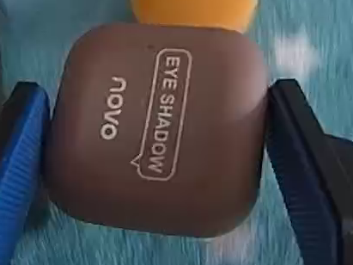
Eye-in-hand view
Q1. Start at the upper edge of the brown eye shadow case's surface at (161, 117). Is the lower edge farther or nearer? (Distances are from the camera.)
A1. Nearer

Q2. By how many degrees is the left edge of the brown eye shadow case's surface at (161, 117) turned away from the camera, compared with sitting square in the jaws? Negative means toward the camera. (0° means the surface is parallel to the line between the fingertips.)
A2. 7

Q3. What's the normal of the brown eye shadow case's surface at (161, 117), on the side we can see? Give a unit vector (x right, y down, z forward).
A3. x=-0.09, y=-0.28, z=-0.96

